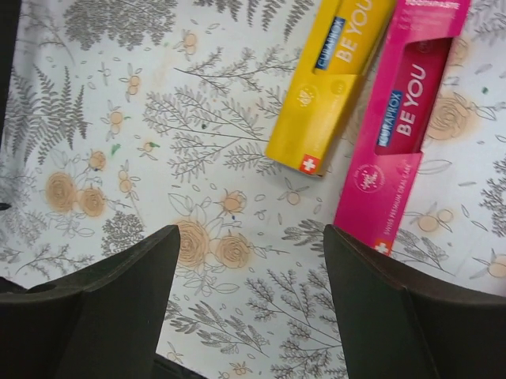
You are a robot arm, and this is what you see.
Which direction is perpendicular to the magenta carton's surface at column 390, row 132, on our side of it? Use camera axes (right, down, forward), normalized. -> [-0.35, 0.04, -0.93]
